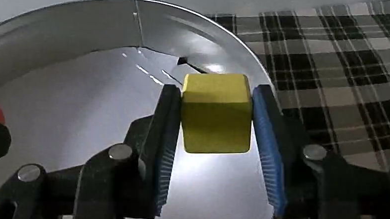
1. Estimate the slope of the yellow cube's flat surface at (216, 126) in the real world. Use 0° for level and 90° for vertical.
71°
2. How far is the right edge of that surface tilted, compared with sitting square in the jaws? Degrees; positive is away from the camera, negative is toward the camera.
-2
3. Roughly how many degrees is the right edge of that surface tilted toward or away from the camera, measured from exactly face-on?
Toward by 1°
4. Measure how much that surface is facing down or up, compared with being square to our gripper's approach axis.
Up by 2°
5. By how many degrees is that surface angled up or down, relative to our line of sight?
Down by 33°
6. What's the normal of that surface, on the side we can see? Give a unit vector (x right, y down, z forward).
(-0.08, 0.50, -0.86)
